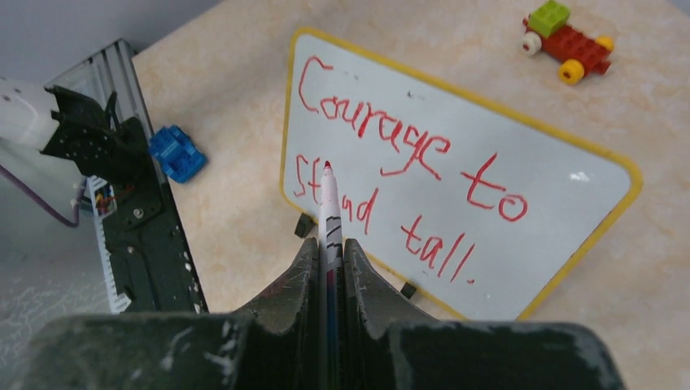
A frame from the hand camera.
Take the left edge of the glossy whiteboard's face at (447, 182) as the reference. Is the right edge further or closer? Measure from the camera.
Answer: Closer.
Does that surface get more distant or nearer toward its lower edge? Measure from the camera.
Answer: More distant.
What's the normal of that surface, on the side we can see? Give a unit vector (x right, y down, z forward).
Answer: (-0.59, 0.43, -0.69)
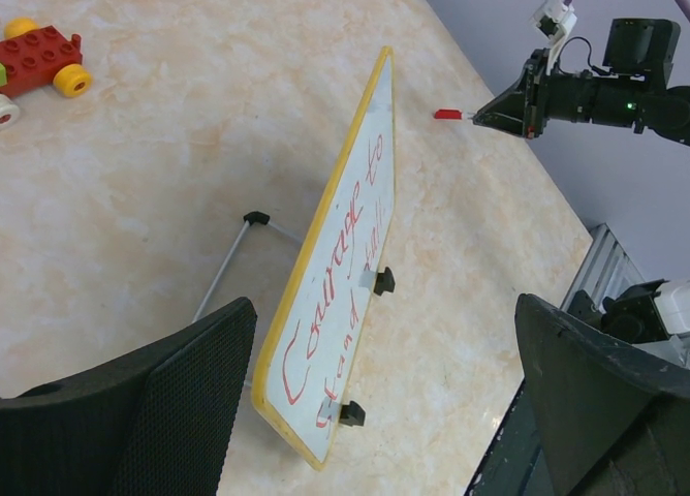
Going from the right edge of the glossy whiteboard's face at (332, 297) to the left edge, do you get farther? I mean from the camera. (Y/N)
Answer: N
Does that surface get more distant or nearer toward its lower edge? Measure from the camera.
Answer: More distant.
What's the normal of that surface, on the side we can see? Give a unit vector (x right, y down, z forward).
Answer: (0.96, 0.16, -0.24)
